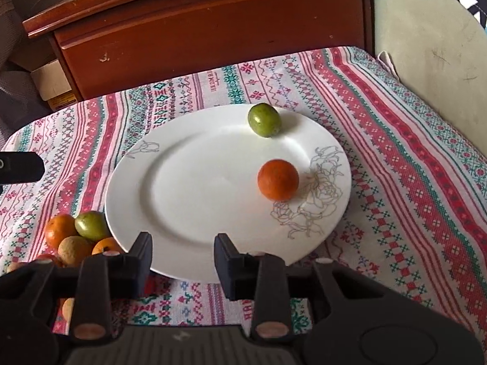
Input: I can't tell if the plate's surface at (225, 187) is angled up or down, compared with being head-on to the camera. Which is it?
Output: up
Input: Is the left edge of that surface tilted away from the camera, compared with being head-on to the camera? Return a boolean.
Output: true
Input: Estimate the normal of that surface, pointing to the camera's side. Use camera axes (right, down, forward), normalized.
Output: x=-0.11, y=-0.70, z=-0.70
